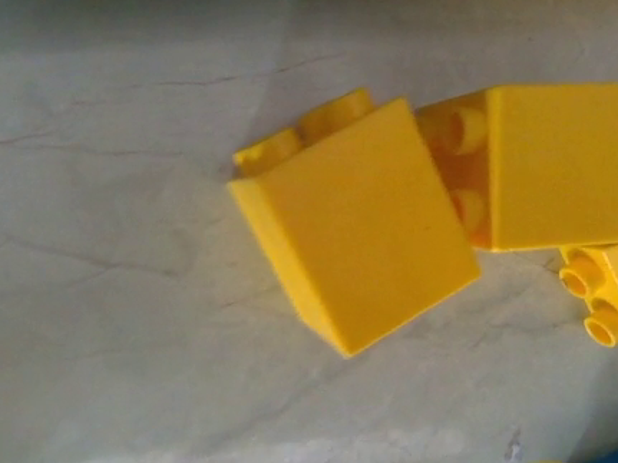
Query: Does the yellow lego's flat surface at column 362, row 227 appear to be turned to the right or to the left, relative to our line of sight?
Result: to the right
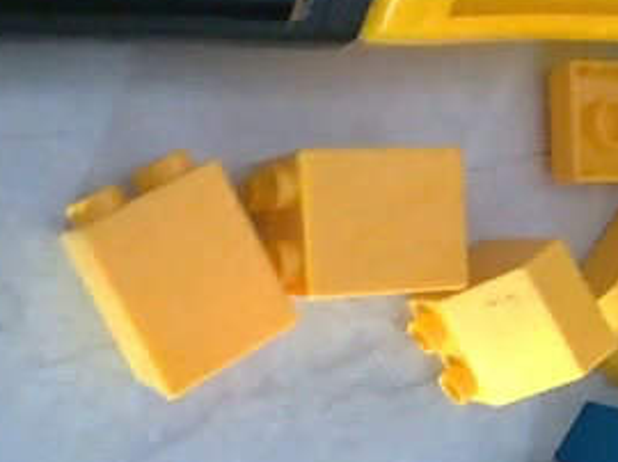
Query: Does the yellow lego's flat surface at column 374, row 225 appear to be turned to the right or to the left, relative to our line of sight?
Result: to the right
